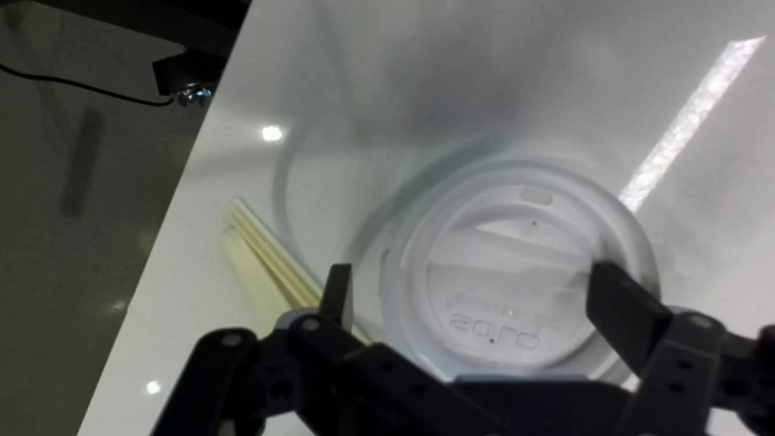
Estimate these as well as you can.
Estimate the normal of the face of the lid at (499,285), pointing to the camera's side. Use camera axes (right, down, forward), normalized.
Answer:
(-0.21, 0.21, -0.95)
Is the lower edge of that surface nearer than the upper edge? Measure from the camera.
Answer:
no
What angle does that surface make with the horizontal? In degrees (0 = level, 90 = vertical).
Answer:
2°
